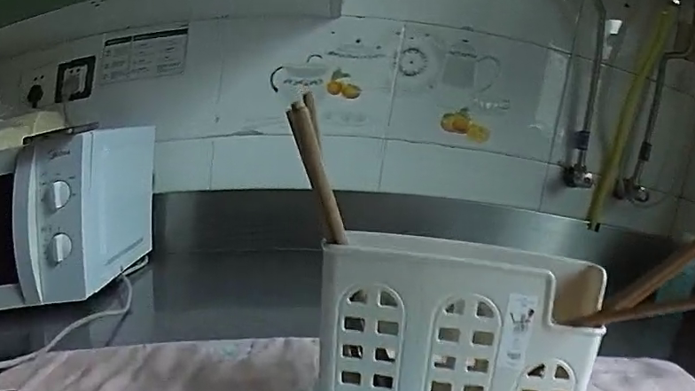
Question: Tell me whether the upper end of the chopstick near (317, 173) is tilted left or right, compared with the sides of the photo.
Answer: left

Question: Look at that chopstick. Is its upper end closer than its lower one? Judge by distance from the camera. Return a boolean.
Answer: true

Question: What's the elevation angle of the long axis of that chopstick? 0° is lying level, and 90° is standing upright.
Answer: 66 degrees

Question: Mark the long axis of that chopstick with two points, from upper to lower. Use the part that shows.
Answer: (295, 102) and (339, 245)

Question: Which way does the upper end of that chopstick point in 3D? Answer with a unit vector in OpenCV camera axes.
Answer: (-0.27, -0.90, -0.33)

